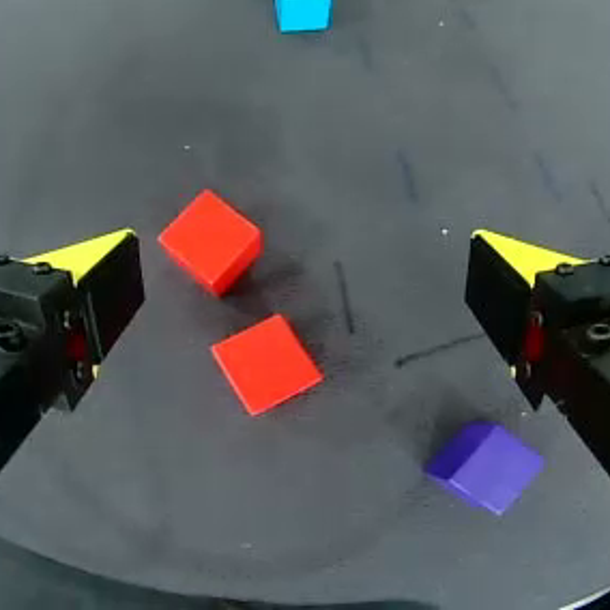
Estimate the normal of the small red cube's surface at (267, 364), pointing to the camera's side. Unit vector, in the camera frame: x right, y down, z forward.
x=0.08, y=-0.19, z=-0.98

